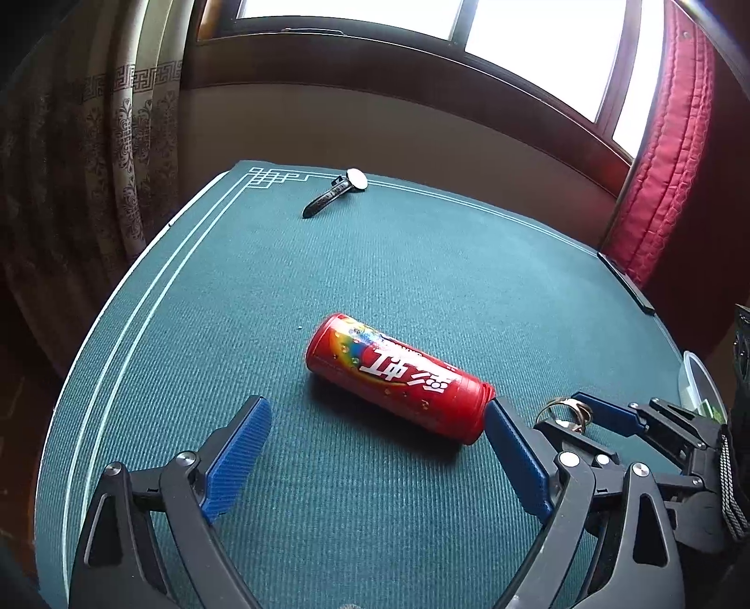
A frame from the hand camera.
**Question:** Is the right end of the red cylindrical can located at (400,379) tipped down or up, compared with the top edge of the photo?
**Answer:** Down

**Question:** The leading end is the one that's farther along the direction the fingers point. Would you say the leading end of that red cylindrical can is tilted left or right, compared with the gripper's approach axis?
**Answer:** Left

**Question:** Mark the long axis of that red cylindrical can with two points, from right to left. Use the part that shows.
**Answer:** (487,421) and (313,335)

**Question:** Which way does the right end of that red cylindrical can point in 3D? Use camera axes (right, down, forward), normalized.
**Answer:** x=0.89, y=0.43, z=-0.16

